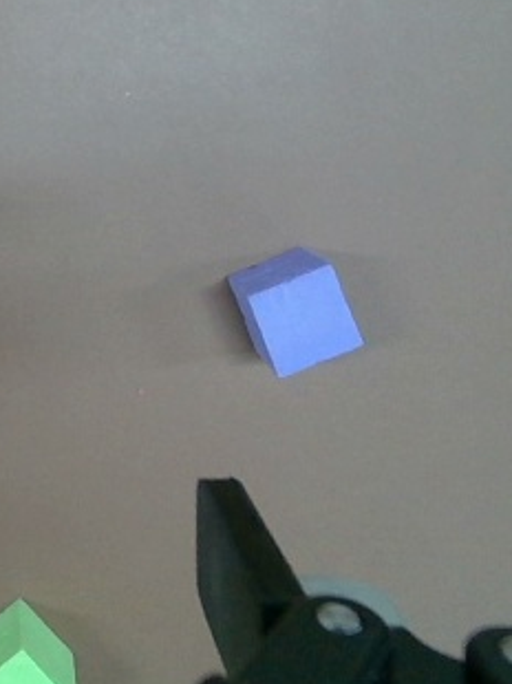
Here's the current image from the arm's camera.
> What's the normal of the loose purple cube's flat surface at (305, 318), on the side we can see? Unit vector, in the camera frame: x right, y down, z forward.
[0.22, 0.29, -0.93]
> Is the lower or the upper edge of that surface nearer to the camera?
upper
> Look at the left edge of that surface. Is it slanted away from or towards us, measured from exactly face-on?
towards
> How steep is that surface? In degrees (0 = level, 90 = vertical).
1°
